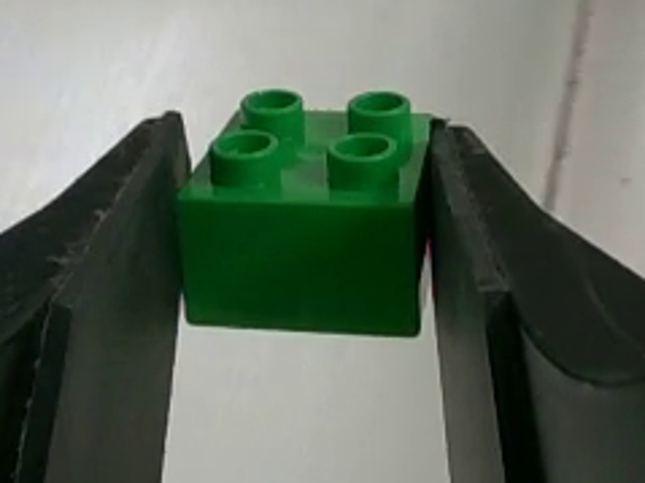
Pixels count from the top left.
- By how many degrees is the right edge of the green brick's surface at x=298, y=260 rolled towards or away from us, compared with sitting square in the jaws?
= 7° towards us.
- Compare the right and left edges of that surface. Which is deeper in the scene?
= The left edge.
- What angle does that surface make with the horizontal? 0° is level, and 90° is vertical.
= 59°.
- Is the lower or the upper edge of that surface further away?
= The lower edge.
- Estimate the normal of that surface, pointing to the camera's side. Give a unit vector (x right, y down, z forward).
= [-0.15, 0.53, -0.83]
